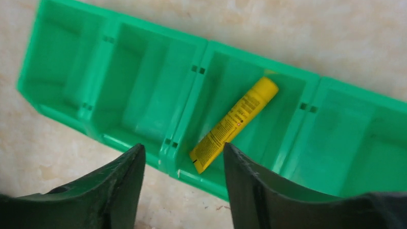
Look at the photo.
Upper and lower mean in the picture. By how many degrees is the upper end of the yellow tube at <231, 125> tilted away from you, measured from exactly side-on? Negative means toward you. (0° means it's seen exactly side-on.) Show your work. Ends: upper <273, 81>; lower <191, 166>
Axis, lower to upper (right, down, forward): x=0.67, y=-0.73, z=-0.14
Result: -6
